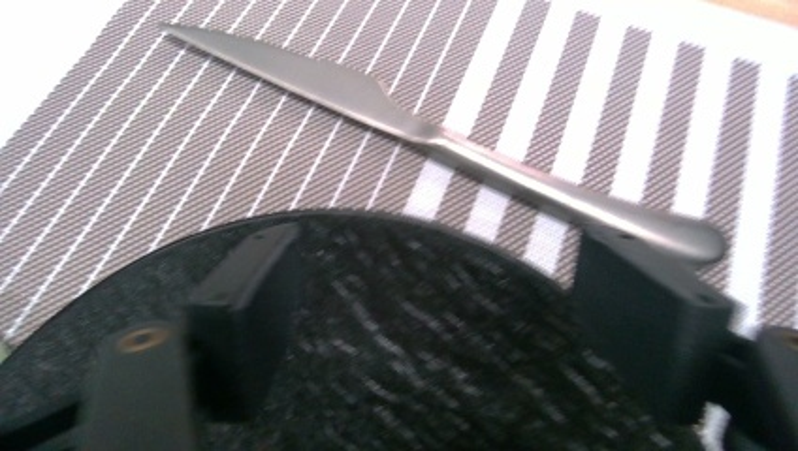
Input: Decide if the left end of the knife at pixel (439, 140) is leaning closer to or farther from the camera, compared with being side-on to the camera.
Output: farther
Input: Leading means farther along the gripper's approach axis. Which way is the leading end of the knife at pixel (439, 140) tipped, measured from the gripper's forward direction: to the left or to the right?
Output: left
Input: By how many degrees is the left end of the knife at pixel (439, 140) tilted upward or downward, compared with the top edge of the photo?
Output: 25° up
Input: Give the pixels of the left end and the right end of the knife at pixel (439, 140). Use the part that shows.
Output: (165, 15) and (715, 267)
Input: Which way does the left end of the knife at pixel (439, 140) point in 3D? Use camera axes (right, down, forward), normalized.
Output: x=-0.88, y=-0.45, z=0.15
